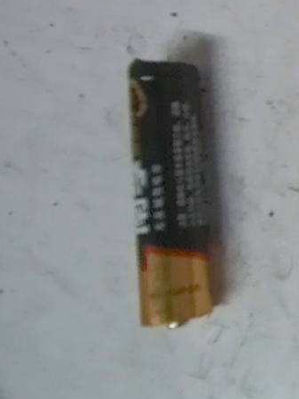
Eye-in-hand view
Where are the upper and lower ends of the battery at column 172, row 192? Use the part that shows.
column 167, row 60 and column 177, row 326
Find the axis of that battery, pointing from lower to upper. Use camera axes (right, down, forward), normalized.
x=-0.07, y=-1.00, z=0.00
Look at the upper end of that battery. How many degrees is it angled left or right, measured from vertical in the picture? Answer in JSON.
{"direction": "left", "degrees": 2}
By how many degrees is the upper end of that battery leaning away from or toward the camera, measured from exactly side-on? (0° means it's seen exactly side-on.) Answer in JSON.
{"direction": "none", "degrees": 0}
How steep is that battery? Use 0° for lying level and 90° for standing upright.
1 degree
